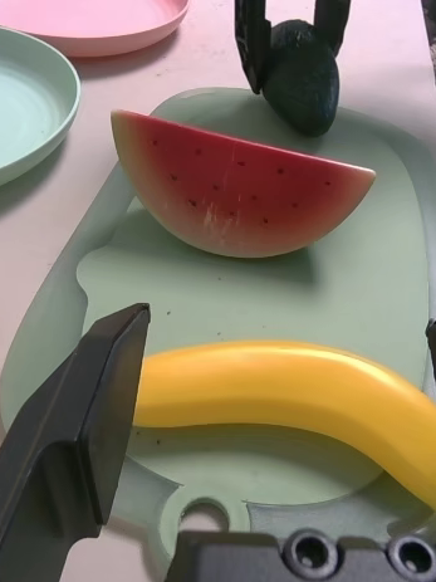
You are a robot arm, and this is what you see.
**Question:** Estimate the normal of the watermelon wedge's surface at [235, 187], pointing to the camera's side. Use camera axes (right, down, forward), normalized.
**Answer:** [-0.13, 0.55, -0.82]

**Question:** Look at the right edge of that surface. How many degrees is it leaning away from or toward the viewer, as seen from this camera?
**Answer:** Toward the viewer by 7 degrees

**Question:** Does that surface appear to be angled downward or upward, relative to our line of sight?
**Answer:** Downward

